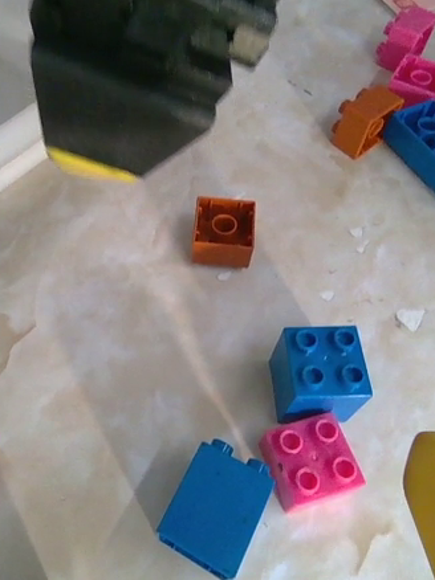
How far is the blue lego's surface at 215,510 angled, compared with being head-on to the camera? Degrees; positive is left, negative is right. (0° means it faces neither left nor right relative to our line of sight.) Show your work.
Normal (right, down, forward): (0.08, -0.49, -0.87)
Result: -5
